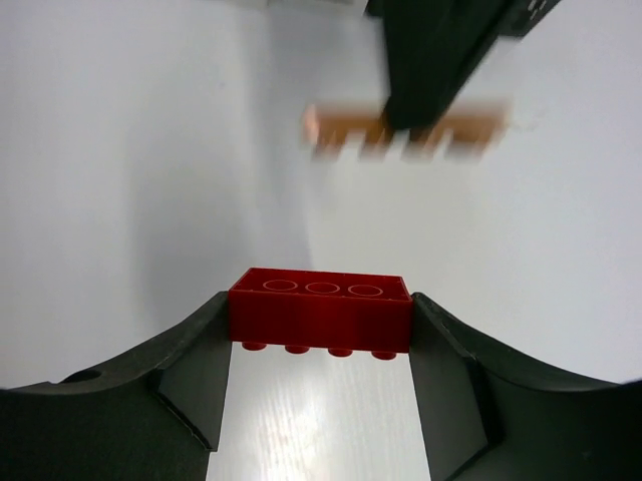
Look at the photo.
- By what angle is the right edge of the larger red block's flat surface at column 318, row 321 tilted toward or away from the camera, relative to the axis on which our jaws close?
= Toward by 4 degrees
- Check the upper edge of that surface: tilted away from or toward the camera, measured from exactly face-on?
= Toward
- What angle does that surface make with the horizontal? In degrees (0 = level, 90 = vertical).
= 27 degrees
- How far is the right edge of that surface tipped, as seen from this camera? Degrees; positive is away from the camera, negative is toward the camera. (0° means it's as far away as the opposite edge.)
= -5
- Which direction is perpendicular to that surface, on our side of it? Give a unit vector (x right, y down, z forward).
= [-0.08, 0.19, -0.98]
